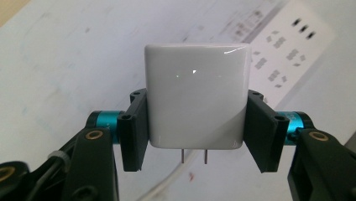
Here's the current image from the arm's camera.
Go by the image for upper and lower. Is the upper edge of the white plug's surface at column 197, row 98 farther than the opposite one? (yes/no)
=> No.
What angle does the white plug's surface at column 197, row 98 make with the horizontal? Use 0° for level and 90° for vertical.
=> 22 degrees.
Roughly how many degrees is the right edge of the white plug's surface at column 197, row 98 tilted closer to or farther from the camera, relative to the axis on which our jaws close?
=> 1 degree closer.
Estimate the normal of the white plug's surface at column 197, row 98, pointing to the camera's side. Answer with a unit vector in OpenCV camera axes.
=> x=-0.02, y=0.27, z=-0.96
